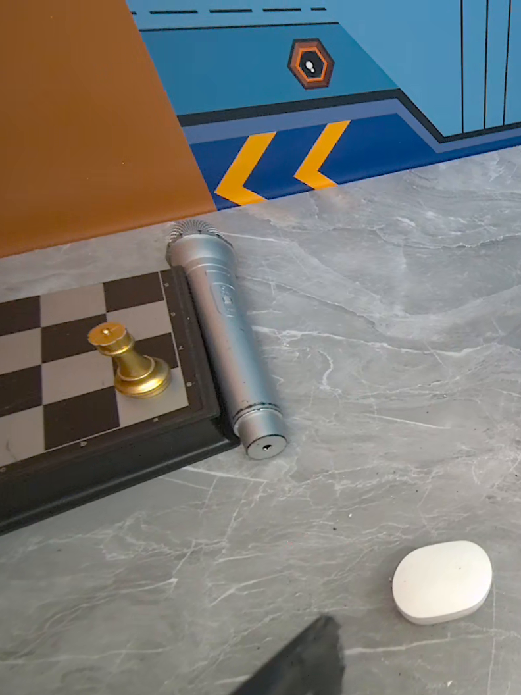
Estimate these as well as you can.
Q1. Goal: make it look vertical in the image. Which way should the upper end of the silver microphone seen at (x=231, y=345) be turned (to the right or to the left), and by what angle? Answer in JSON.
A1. {"turn": "right", "degrees": 18}

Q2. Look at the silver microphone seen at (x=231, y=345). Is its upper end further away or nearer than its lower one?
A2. further away

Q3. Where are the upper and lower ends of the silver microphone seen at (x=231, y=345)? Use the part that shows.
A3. (x=190, y=219) and (x=267, y=458)

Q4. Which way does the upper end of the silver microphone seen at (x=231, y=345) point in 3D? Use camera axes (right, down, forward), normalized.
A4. [-0.21, -0.70, 0.68]

